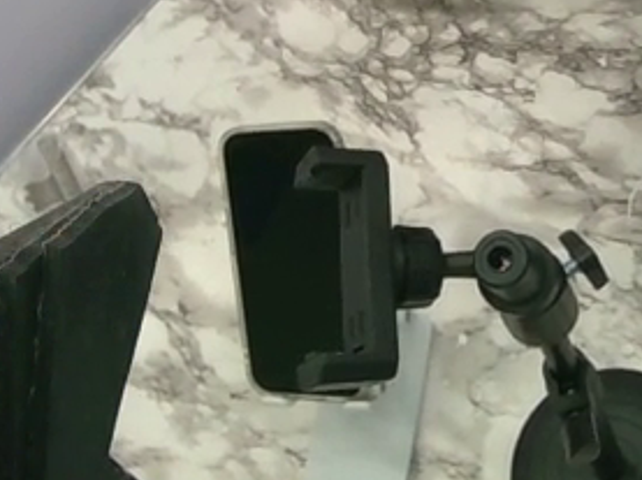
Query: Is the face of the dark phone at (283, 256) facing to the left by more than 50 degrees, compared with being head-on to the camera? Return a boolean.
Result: False
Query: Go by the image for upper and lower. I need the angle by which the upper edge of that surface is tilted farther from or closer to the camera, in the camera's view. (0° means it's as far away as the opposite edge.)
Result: 17 degrees closer
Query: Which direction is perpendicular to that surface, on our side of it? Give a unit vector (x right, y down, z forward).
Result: (-0.46, 0.24, -0.85)
